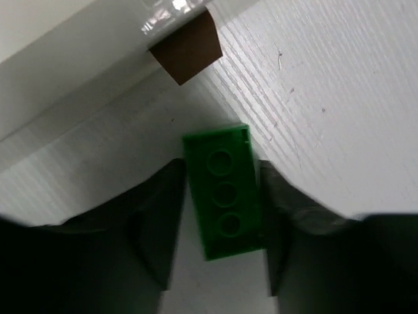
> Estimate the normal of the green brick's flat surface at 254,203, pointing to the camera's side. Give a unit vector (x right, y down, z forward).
(0.04, 0.21, -0.98)
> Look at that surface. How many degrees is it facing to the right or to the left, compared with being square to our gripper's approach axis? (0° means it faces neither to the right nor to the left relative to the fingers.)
9° to the right
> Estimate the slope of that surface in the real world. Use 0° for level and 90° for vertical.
3°
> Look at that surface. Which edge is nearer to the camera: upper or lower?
the upper edge
